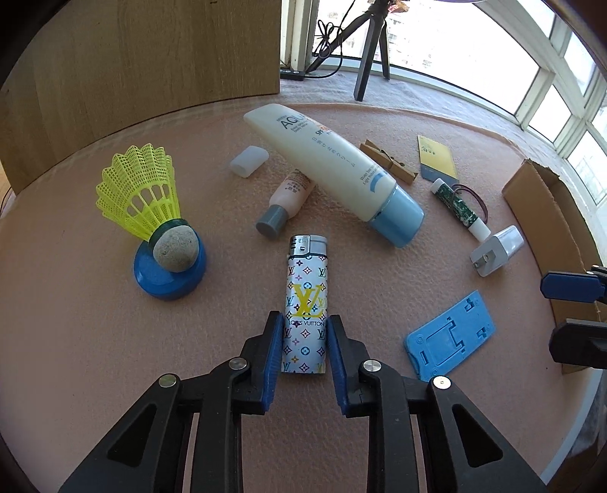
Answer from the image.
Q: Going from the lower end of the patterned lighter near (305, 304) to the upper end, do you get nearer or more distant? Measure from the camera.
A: More distant
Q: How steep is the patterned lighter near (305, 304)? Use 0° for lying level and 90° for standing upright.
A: 0°
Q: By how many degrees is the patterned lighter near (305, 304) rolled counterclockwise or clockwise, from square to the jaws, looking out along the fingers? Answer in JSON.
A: {"direction": "clockwise", "degrees": 4}
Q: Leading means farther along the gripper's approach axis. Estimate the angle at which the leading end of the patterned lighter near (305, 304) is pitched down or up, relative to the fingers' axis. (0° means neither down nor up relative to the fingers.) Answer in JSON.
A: {"direction": "up", "degrees": 47}
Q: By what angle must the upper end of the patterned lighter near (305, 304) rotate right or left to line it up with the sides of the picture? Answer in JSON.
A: {"turn": "left", "degrees": 3}
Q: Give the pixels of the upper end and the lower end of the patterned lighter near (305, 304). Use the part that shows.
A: (309, 235) and (301, 373)
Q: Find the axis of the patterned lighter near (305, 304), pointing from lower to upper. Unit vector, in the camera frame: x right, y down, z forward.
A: x=0.06, y=-0.86, z=0.51
